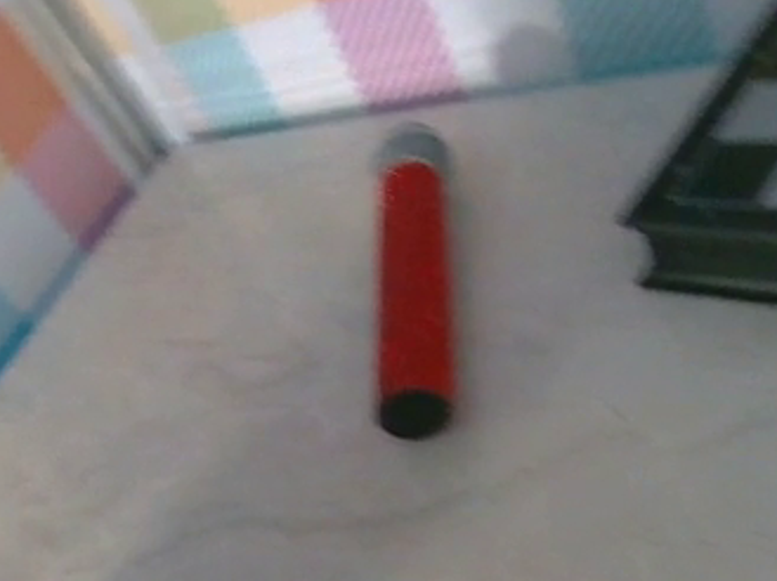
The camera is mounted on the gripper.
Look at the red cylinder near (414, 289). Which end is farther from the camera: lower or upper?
Upper
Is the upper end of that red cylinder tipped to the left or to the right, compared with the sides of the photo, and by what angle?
Left by 1°
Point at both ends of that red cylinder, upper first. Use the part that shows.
(410, 128) and (418, 438)
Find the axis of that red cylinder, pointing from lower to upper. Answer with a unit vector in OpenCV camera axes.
x=-0.01, y=-0.66, z=0.75
